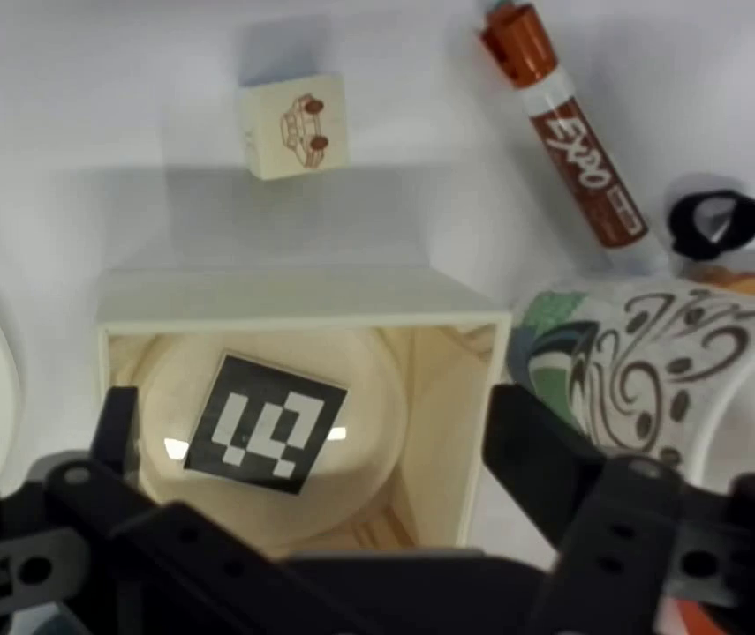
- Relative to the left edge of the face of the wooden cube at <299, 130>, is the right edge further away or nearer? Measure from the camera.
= Further away.
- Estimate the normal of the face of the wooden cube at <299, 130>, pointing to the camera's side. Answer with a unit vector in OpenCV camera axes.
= x=0.34, y=0.26, z=-0.90
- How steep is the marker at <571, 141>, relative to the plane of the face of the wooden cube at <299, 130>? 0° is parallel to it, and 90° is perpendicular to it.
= 2°.
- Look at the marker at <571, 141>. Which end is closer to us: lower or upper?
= The upper end.
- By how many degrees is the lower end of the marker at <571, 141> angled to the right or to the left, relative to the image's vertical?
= To the right by 28°.
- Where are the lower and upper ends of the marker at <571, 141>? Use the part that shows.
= <647, 281> and <497, 1>
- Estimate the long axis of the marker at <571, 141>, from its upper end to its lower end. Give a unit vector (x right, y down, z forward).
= x=0.51, y=0.74, z=0.45
